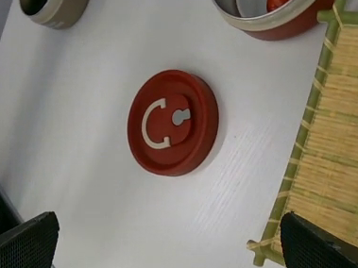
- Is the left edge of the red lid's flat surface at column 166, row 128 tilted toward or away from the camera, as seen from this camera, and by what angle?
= Away from the camera by 41°
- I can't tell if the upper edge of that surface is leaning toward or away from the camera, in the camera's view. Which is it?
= Away from the camera
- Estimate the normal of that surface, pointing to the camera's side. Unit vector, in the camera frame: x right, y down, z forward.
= (-0.62, -0.21, -0.76)
